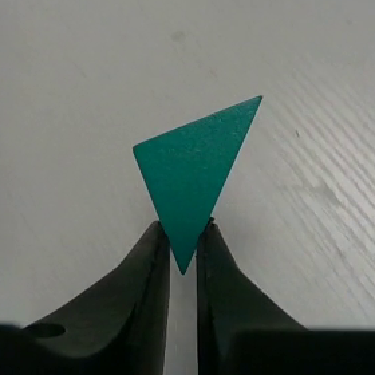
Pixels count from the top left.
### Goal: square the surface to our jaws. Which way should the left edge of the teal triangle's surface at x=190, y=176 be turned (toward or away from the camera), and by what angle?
turn it 12 degrees toward the camera

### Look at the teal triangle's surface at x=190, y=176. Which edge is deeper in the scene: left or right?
left

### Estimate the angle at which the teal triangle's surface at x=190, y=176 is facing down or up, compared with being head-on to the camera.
1 degree down

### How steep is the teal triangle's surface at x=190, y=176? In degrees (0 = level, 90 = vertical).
14 degrees

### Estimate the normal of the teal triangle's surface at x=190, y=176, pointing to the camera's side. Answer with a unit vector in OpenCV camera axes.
[-0.25, 0.03, -0.97]

